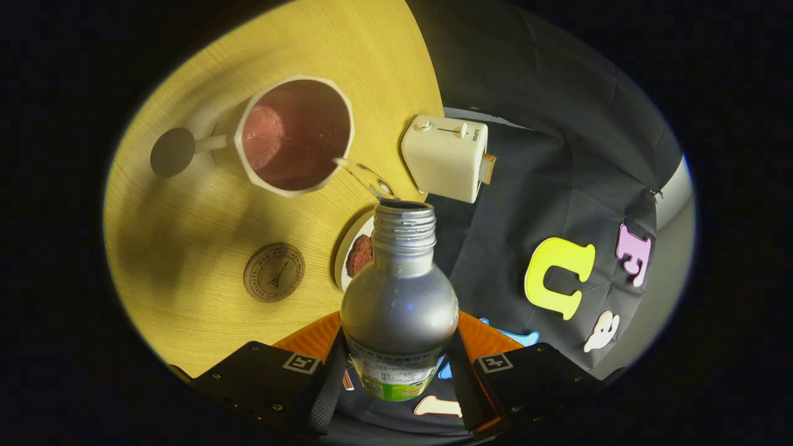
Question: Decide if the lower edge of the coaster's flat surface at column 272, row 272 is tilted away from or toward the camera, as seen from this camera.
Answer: Away.

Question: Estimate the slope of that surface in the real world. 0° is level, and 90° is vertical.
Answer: 1 degree.

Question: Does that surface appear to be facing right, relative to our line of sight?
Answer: Yes.

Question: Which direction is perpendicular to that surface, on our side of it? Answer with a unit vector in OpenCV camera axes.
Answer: [0.86, 0.26, -0.45]

